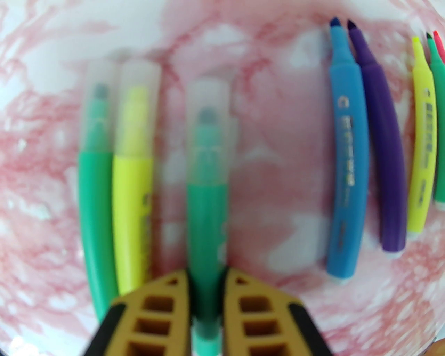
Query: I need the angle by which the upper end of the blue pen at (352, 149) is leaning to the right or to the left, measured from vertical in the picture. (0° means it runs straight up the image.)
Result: Left by 2 degrees.
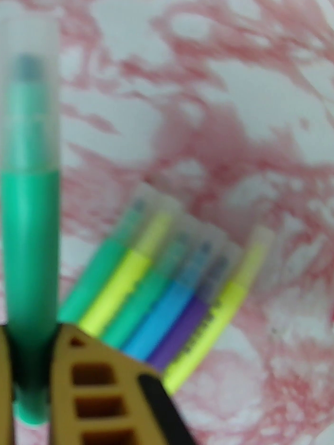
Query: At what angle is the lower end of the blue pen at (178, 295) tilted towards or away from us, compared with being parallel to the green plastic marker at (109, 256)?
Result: Away by 1 degree.
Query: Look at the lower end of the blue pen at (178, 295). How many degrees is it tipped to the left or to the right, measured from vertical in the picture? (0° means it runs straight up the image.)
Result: Left by 34 degrees.
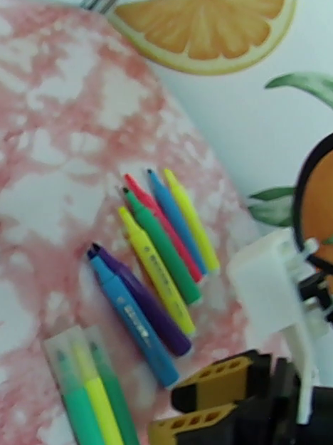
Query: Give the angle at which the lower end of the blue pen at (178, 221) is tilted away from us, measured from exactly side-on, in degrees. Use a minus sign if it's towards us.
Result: -11
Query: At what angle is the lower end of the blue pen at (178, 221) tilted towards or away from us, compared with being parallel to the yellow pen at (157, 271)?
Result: Towards by 7 degrees.
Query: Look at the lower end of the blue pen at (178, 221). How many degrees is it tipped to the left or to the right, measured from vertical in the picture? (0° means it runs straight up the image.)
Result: Right by 29 degrees.
